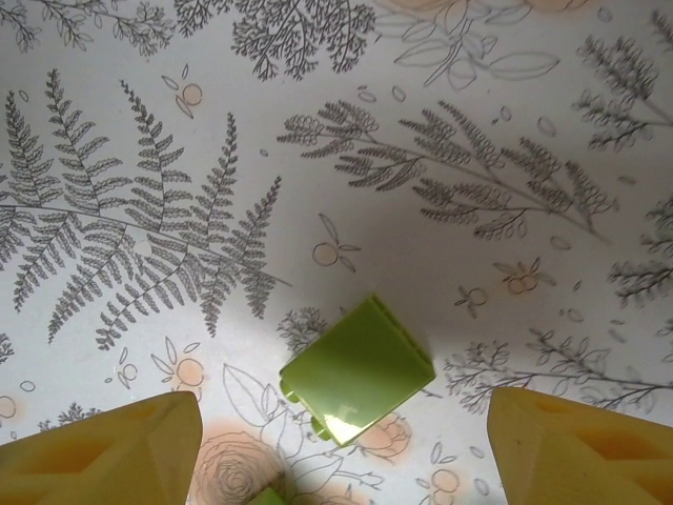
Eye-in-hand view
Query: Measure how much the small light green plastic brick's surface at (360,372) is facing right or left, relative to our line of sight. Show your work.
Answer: Normal (right, down, forward): x=-0.14, y=0.04, z=-0.99
Result: 5° left
